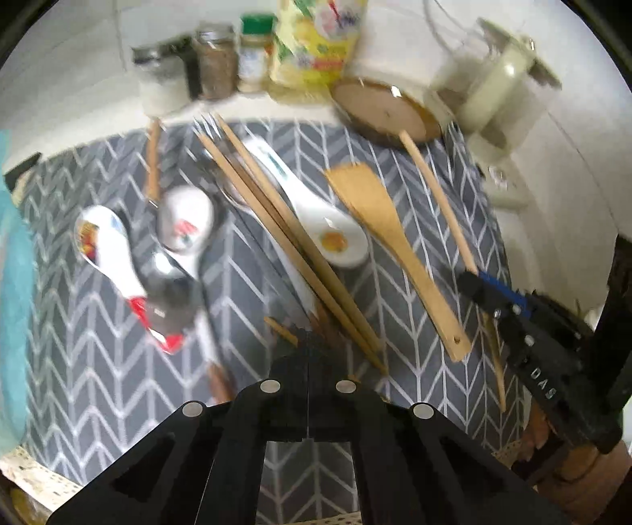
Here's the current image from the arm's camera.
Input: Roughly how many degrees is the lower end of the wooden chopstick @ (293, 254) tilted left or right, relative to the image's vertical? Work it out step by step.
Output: Ends: lower (386, 374); upper (200, 134)
Result: 38° right
